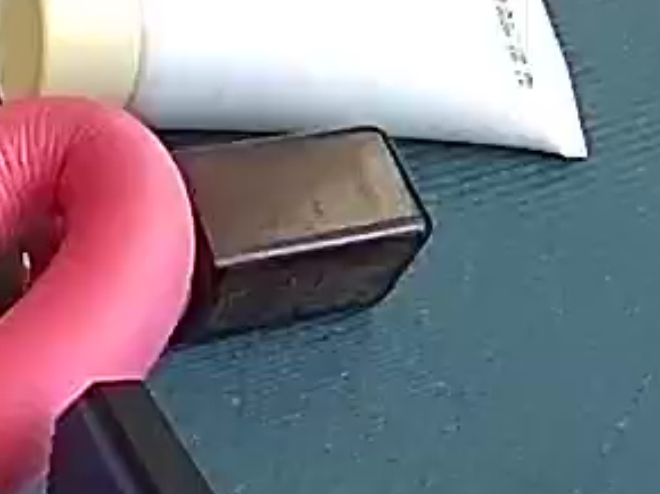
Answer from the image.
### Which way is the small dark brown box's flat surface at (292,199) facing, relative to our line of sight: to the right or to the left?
right

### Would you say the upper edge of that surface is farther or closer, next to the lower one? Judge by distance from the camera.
farther

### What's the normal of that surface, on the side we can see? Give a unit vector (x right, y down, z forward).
x=0.40, y=-0.55, z=-0.73

